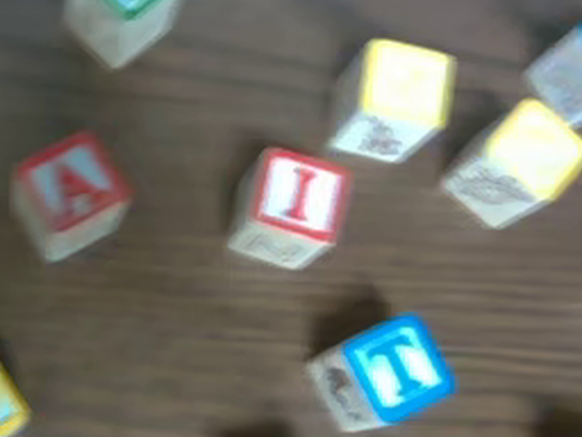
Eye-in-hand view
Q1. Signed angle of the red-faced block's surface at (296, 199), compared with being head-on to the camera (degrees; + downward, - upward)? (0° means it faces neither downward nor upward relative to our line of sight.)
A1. -24

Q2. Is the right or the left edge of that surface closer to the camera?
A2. Left.

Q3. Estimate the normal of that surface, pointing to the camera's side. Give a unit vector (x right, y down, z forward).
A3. [0.37, -0.35, -0.86]

